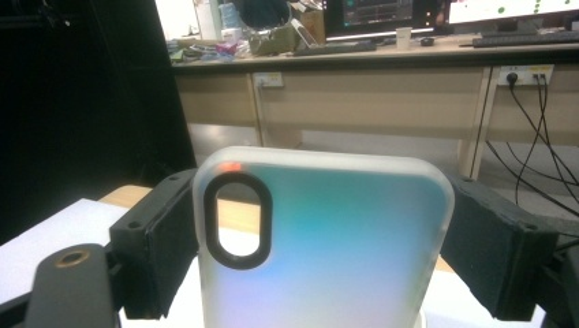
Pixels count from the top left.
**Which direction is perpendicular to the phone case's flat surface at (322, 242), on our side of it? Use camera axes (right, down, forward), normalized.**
[-0.03, 0.34, -0.94]

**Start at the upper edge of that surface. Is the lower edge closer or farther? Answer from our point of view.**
farther

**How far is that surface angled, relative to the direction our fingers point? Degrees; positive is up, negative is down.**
-2

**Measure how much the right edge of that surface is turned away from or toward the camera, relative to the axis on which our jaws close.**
2 degrees toward

